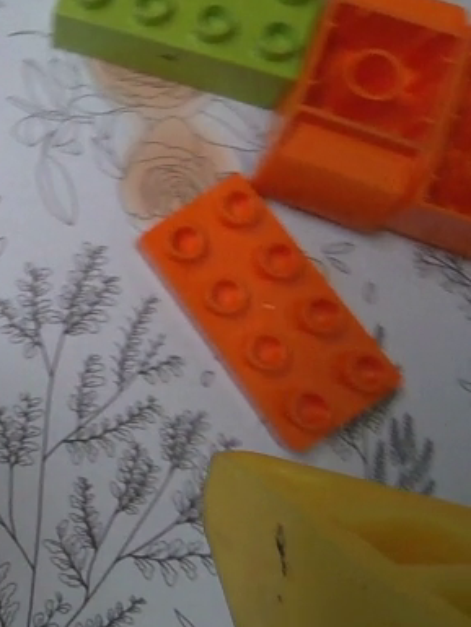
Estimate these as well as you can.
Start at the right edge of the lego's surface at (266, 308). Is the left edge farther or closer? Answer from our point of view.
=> Closer.
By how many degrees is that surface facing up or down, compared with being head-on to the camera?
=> 6 deg up.
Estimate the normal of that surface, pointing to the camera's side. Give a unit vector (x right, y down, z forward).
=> x=0.32, y=-0.09, z=-0.94
